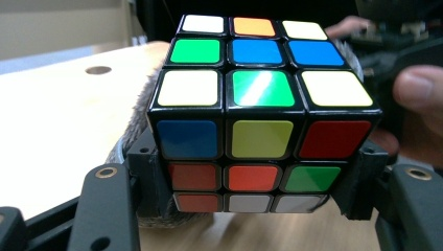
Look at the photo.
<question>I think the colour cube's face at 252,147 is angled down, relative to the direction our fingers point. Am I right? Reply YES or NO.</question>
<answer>YES</answer>
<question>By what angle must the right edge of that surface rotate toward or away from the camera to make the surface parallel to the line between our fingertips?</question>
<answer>turn it 2° away from the camera</answer>
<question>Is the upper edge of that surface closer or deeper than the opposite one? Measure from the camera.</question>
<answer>closer</answer>
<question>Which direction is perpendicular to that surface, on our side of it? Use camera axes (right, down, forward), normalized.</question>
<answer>x=-0.03, y=0.68, z=-0.73</answer>
